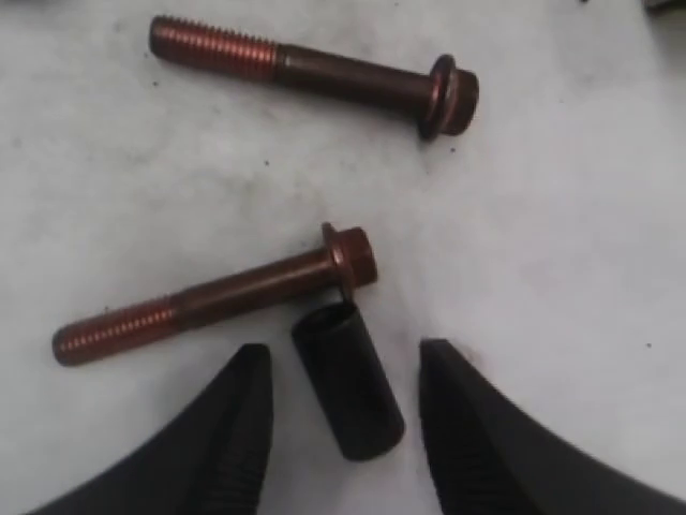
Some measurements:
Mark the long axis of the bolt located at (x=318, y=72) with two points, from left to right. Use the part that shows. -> (x=150, y=31) and (x=475, y=109)
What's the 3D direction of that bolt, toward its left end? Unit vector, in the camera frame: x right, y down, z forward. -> [-0.97, -0.18, -0.14]
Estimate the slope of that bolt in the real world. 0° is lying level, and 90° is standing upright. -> 5°
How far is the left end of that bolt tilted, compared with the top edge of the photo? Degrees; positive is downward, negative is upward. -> -13
